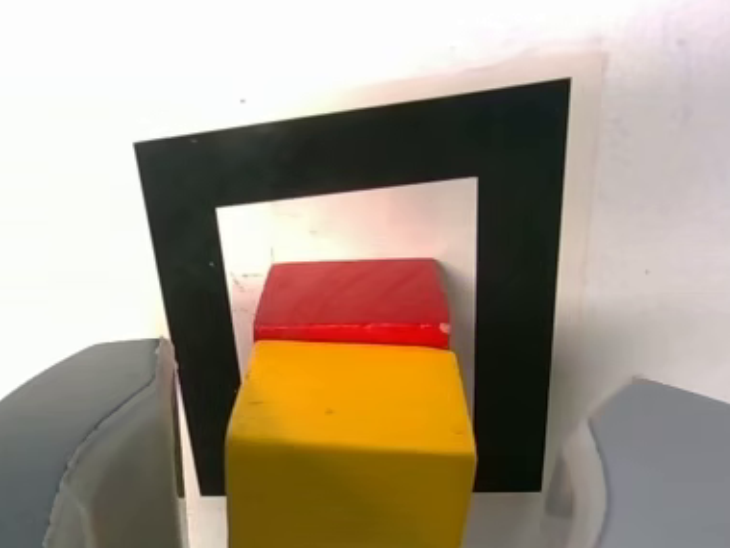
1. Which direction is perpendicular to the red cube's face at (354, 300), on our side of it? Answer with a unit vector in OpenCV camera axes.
[-0.01, -0.92, -0.39]
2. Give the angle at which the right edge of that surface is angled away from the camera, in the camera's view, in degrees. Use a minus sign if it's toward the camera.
-1
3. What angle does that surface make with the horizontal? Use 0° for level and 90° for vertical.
87 deg
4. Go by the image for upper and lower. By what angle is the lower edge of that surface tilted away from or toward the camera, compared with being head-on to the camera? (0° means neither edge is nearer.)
Toward by 65 deg
